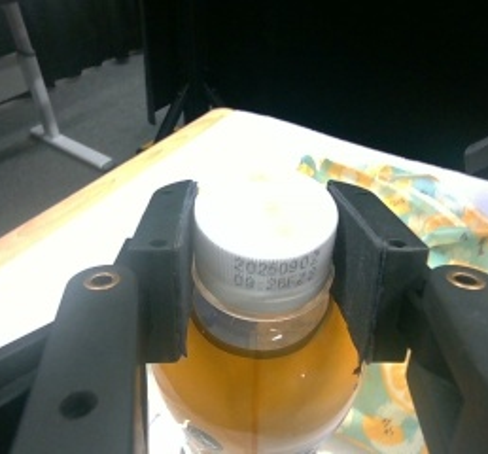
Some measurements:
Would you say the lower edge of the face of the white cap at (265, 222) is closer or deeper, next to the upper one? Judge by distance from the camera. closer
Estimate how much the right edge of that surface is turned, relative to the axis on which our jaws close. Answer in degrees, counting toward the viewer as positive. 0
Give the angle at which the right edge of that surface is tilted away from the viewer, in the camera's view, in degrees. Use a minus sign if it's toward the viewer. 5
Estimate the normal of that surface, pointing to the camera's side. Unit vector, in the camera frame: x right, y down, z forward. (0.02, -0.75, -0.66)
